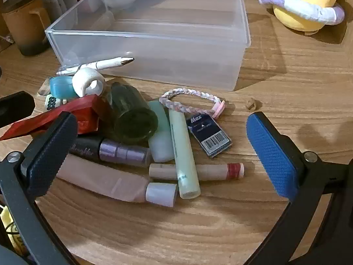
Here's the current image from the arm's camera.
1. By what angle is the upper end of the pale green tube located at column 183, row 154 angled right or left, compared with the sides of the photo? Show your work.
Ends: upper column 175, row 108; lower column 190, row 198
Result: 10° left
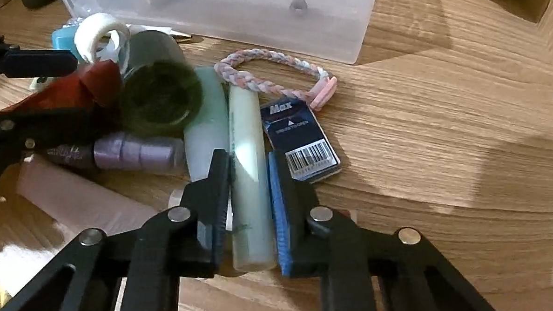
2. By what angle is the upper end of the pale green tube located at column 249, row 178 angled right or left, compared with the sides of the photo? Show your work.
Ends: upper column 243, row 85; lower column 255, row 270
Result: 4° left
